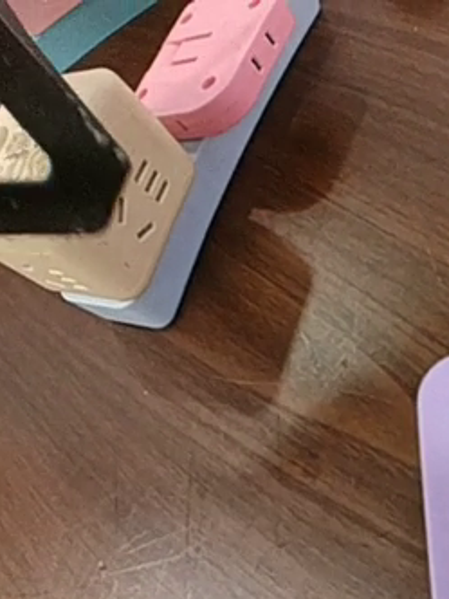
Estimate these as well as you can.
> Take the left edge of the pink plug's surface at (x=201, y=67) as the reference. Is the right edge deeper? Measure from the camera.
nope
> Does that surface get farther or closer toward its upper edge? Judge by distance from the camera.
farther
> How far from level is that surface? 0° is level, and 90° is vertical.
5°
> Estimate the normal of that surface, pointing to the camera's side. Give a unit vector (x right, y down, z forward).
x=-0.58, y=-0.37, z=-0.73
